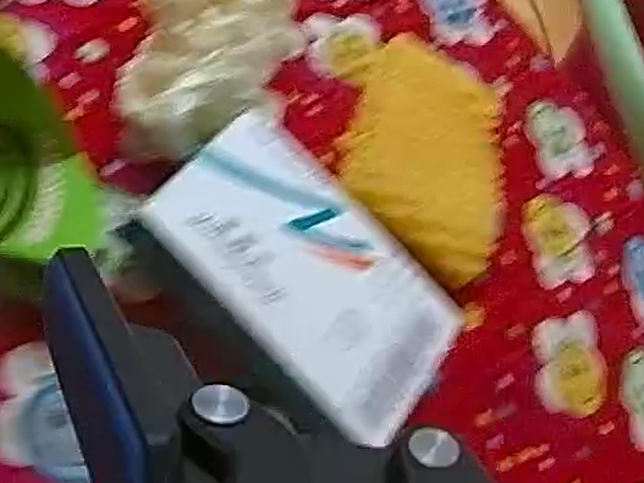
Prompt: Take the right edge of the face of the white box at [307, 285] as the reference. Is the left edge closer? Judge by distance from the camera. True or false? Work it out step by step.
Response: Normal (right, down, forward): [0.49, -0.39, -0.78]
Result: true

